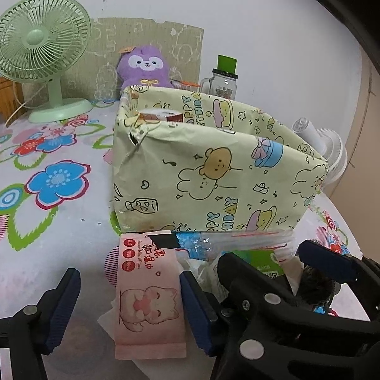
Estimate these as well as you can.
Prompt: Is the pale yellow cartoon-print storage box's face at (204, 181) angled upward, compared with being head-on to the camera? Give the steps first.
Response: Normal (right, down, forward): (0.23, 0.65, -0.73)
Result: no

